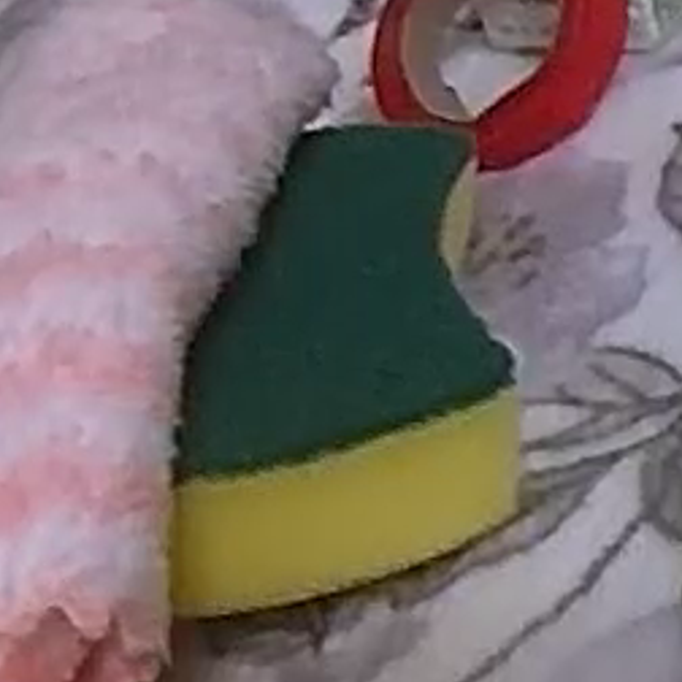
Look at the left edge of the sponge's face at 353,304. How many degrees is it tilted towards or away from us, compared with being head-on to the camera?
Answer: 1 degree away
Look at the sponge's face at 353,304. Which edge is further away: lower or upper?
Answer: Upper
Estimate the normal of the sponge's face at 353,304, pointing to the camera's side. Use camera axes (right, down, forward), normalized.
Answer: [-0.02, -0.84, -0.54]
